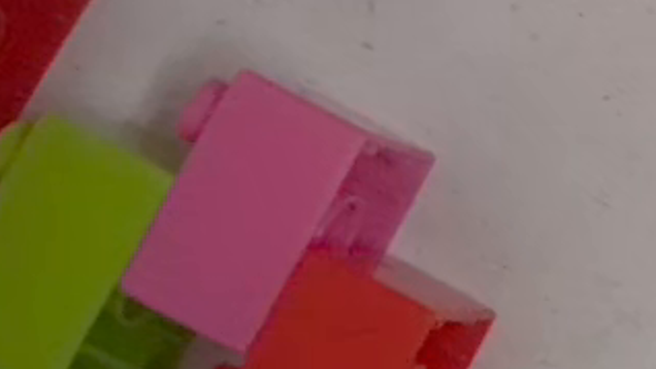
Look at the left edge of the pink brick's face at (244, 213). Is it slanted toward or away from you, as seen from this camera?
away from me
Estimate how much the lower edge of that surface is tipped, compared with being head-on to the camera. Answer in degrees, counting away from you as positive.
-5
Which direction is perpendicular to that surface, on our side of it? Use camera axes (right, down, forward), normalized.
[-0.36, -0.10, -0.93]
